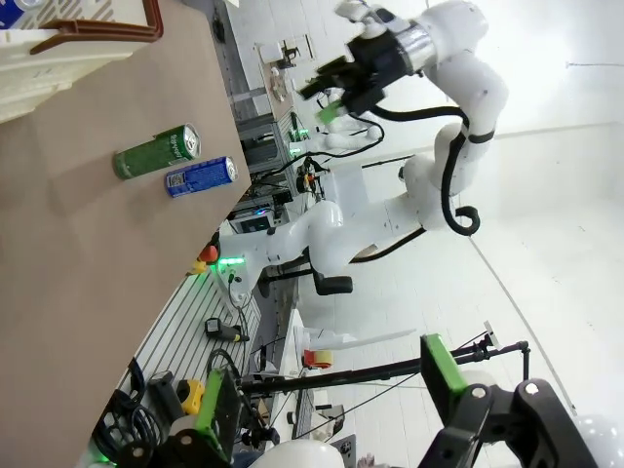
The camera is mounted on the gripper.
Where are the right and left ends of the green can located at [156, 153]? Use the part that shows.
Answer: [198, 135] and [115, 172]
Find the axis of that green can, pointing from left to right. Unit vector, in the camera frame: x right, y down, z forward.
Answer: [0.96, -0.26, -0.13]
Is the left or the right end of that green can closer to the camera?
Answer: Right
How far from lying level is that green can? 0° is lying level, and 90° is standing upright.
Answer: 83°
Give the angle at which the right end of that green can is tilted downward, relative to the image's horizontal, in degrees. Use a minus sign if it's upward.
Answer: -24
